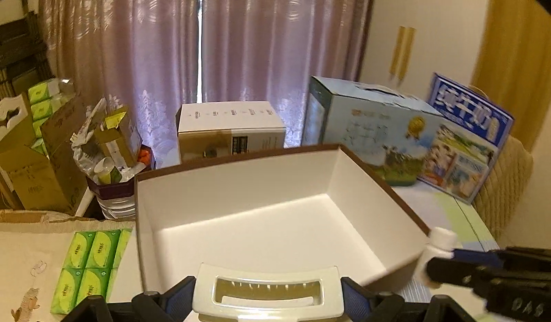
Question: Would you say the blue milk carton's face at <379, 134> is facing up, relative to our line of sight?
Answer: no

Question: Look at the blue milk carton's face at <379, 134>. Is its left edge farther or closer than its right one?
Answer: closer

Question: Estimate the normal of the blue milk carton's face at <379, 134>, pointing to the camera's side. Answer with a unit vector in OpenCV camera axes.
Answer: (0.17, 0.55, -0.82)

